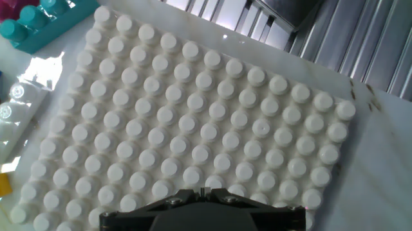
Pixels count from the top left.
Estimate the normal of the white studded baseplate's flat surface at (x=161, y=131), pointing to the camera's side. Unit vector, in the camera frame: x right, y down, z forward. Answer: (0.00, -0.04, -1.00)
